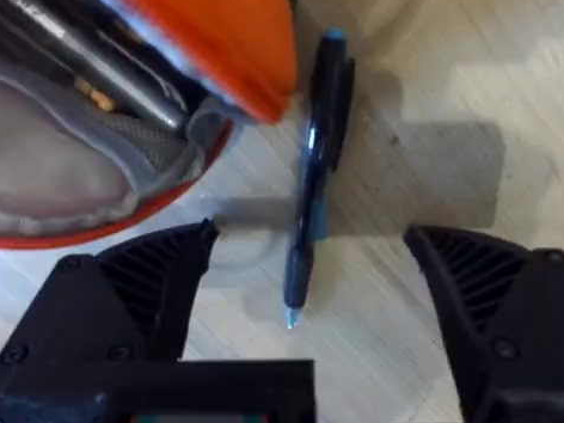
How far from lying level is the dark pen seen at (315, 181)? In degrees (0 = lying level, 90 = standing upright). 1 deg
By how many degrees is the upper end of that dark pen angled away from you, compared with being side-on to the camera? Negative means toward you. -27
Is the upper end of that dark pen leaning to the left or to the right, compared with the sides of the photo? to the right
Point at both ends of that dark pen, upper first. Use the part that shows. (343, 30) and (288, 328)
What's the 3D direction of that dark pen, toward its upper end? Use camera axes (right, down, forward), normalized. [0.13, -0.87, -0.48]
